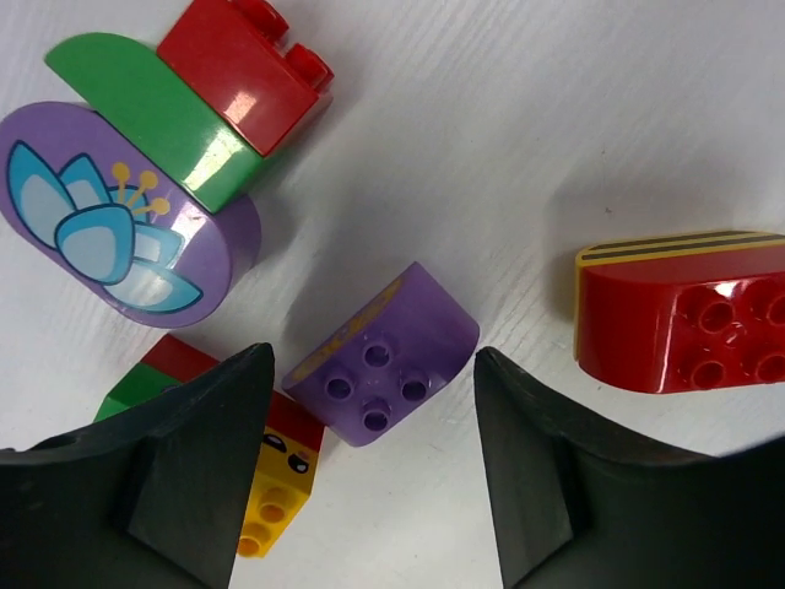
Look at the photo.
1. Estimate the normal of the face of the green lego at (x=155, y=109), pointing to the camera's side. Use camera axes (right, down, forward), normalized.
(0.02, 0.37, -0.93)
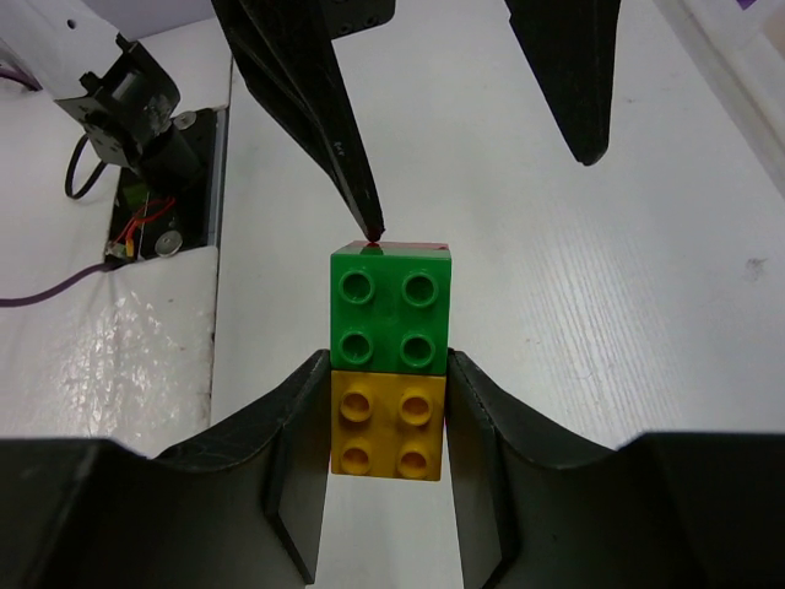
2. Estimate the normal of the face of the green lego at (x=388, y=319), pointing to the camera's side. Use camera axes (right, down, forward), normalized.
(-0.09, 0.14, -0.99)
